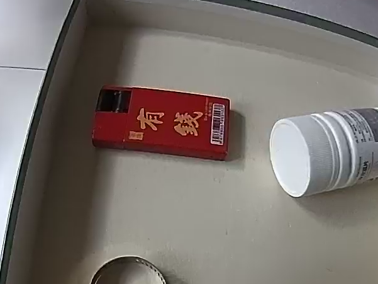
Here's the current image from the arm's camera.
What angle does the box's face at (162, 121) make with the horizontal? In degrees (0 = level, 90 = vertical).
2 deg
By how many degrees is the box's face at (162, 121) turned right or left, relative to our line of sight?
3 deg right
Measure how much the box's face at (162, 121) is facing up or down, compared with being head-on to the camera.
28 deg up
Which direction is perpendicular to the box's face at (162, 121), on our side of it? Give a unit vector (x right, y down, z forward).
(0.11, -0.43, -0.90)
